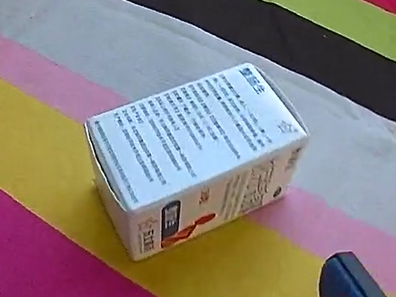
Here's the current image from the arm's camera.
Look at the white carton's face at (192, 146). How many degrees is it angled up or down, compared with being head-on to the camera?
34 degrees up

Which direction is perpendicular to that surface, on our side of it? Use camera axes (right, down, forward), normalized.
[0.05, -0.55, -0.83]

